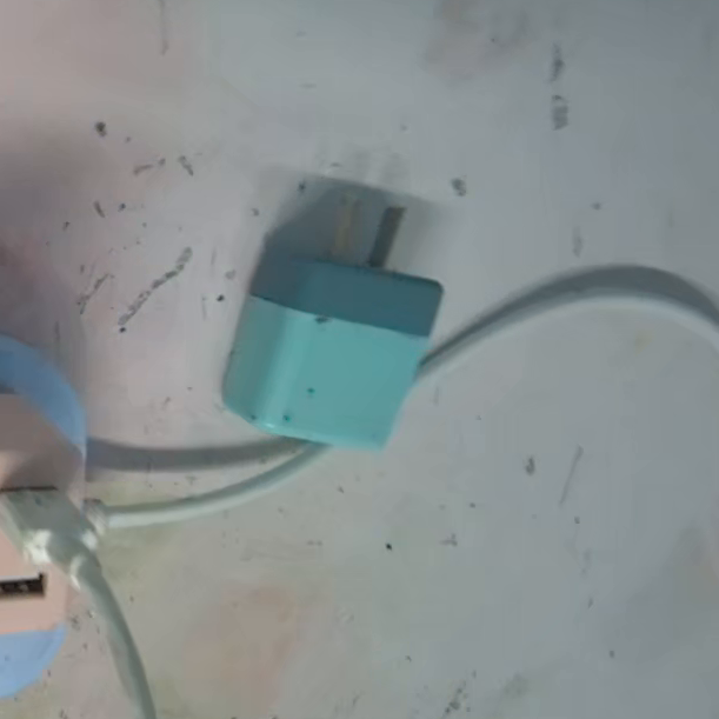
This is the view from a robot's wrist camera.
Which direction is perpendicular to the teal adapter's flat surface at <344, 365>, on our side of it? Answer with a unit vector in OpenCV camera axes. [0.53, 0.22, -0.82]
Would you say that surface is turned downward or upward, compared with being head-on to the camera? down
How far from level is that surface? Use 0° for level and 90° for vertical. 2°
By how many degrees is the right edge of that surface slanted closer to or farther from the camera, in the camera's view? 32° farther
